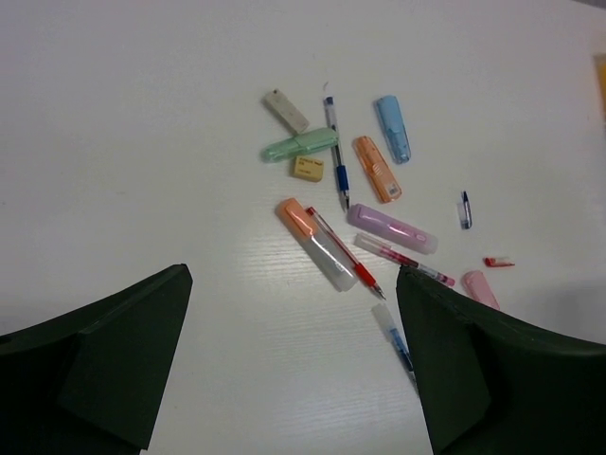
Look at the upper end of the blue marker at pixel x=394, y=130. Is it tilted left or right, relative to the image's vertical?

Left

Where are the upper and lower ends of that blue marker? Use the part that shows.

x=384, y=96 and x=404, y=163

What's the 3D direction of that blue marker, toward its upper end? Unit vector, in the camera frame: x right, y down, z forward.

(-0.28, -0.96, -0.01)

